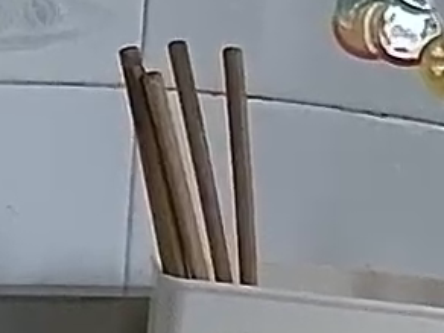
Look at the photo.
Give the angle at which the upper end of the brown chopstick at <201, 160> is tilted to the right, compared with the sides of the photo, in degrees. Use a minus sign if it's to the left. -12
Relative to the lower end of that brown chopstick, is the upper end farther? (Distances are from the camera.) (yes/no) No.
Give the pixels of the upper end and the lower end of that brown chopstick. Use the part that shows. <175, 39> and <226, 283>
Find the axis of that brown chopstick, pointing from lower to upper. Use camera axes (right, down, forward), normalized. x=-0.15, y=-0.87, z=-0.47
